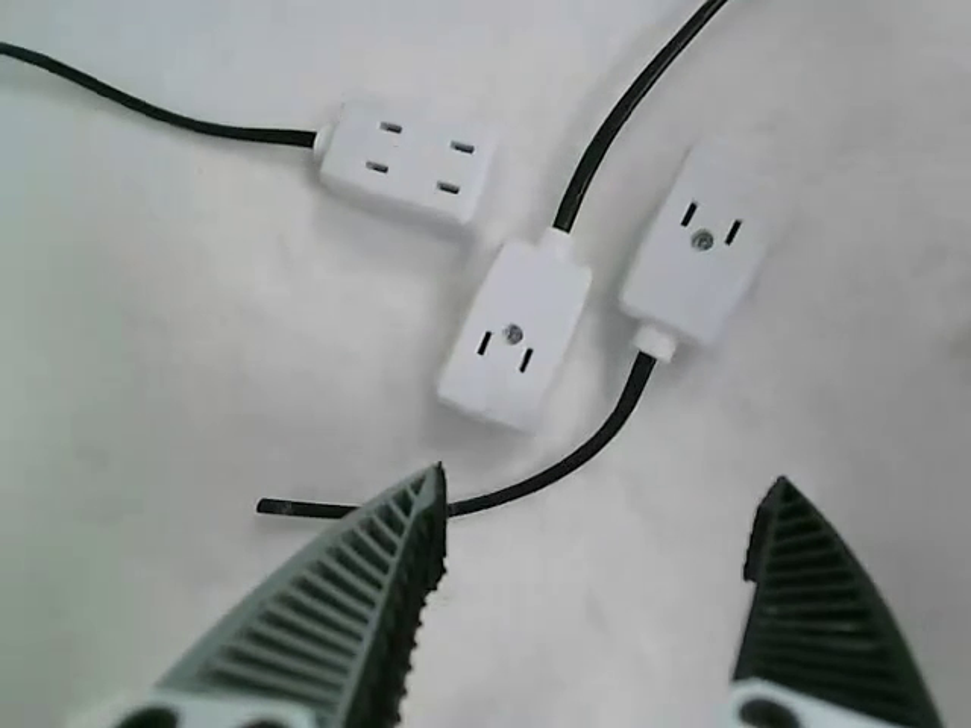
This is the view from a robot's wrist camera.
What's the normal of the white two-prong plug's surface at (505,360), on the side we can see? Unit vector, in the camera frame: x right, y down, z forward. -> [-0.16, -0.10, -0.98]
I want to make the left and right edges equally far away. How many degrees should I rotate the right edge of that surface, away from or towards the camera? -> Turn it away from the camera by 7°.
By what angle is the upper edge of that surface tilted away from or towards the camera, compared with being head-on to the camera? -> Away by 6°.
